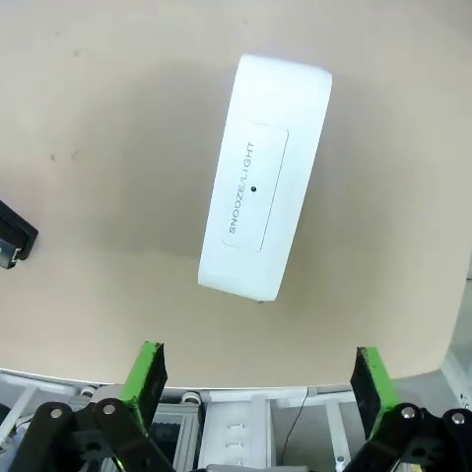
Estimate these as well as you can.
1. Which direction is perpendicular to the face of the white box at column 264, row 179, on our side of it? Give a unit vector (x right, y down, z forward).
(-0.06, 0.34, -0.94)
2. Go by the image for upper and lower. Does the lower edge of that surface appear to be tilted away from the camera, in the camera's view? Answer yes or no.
yes
